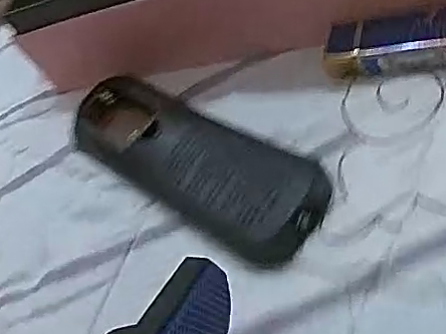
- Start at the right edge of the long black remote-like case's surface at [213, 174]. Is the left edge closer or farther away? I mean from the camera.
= Farther away
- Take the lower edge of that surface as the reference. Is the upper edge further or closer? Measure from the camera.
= Further
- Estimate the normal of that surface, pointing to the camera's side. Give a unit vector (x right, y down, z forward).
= x=-0.48, y=-0.50, z=-0.72
